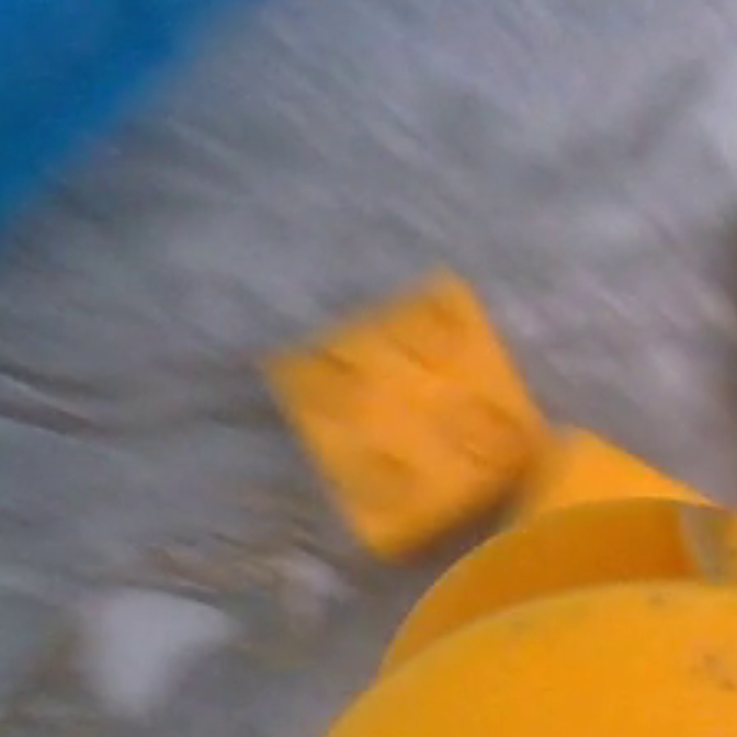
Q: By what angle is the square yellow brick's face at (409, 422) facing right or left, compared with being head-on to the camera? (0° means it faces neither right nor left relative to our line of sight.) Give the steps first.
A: Normal (right, down, forward): (-0.10, -0.27, -0.96)
Result: Left by 4 degrees
